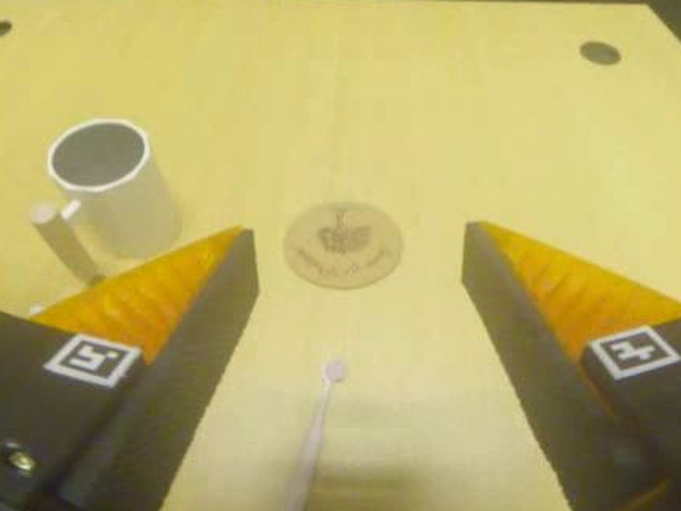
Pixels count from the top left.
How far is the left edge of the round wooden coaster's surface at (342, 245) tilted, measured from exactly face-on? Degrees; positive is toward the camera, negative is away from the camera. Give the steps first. Normal (right, down, forward): (-0.01, -0.48, -0.88)
Result: -1
